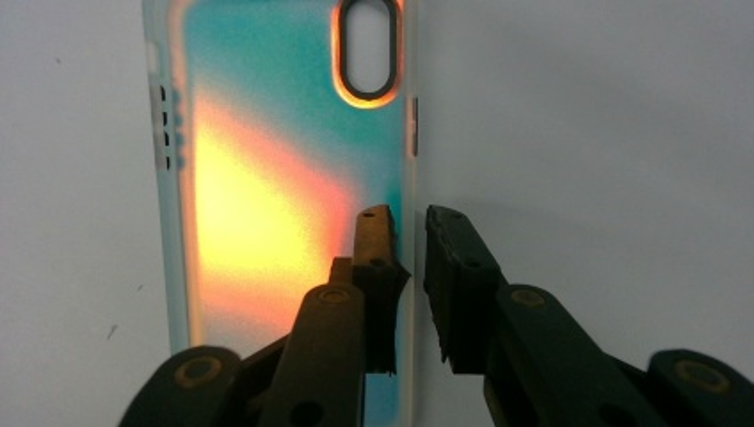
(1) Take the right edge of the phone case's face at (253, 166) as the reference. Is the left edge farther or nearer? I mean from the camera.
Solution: Farther.
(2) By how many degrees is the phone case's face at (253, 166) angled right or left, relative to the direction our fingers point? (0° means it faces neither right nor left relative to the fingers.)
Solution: 5 degrees left.
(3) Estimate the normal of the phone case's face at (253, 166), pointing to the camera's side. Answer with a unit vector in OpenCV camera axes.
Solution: (-0.07, 0.14, -0.99)
